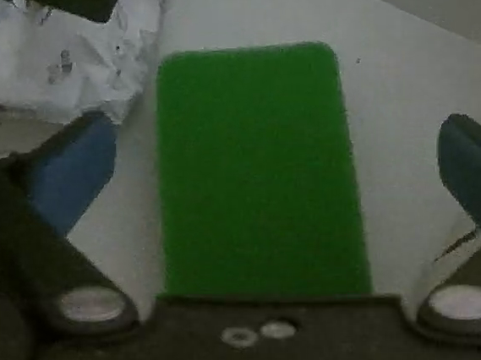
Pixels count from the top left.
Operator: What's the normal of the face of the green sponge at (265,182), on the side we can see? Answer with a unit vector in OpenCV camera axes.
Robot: (-0.06, -0.29, -0.96)
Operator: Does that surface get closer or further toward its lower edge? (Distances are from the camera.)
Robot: closer
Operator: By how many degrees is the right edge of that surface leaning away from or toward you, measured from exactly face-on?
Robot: 2° toward
